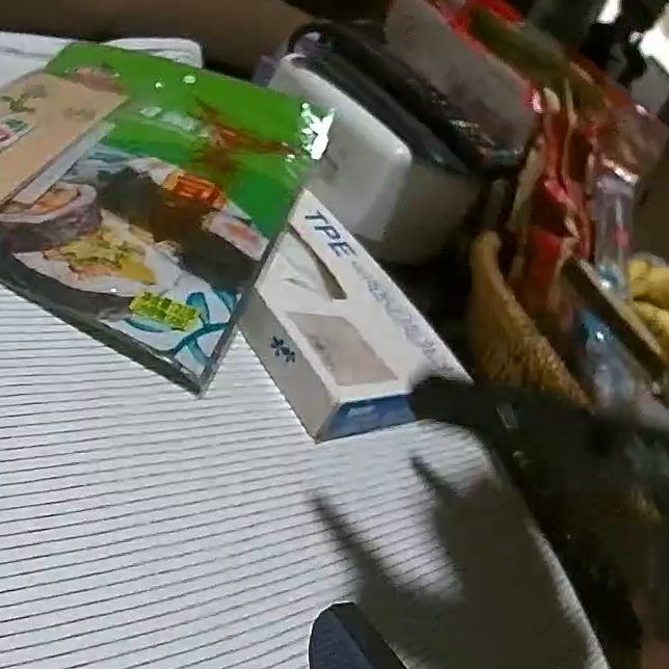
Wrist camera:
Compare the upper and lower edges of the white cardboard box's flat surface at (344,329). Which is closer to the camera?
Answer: lower
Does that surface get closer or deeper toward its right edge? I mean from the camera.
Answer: deeper
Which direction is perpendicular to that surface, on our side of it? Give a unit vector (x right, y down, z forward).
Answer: x=0.51, y=-0.72, z=-0.47
